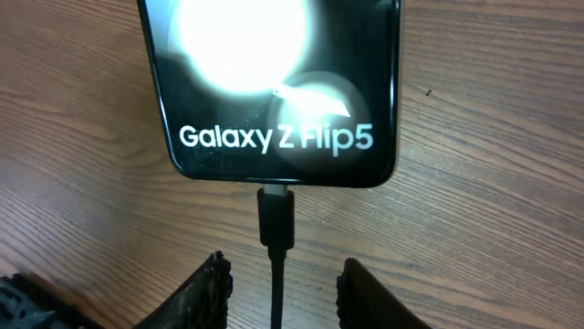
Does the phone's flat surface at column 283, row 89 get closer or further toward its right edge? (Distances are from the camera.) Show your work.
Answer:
Normal (right, down, forward): [-0.23, 0.31, -0.92]
Result: closer
